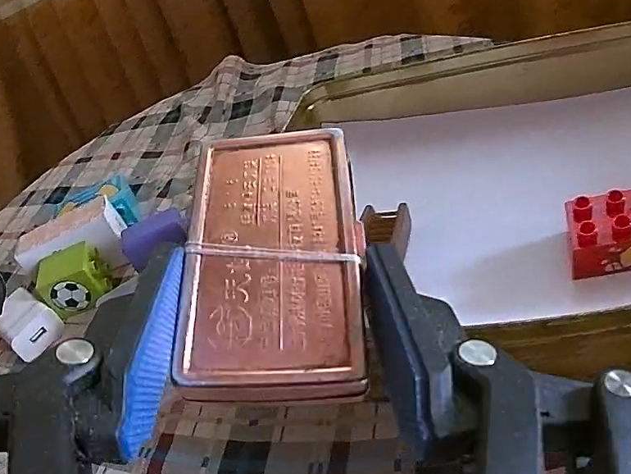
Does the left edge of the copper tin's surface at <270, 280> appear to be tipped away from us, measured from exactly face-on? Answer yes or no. yes
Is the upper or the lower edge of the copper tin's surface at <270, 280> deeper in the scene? upper
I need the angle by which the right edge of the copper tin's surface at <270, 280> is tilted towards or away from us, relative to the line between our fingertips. towards by 9°
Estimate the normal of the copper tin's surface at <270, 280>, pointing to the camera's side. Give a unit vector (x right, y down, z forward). x=-0.08, y=-0.55, z=-0.83
